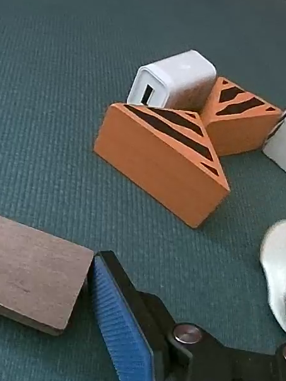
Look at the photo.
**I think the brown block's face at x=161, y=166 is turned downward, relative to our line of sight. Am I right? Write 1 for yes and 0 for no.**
1

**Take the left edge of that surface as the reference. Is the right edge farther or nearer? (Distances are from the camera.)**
nearer

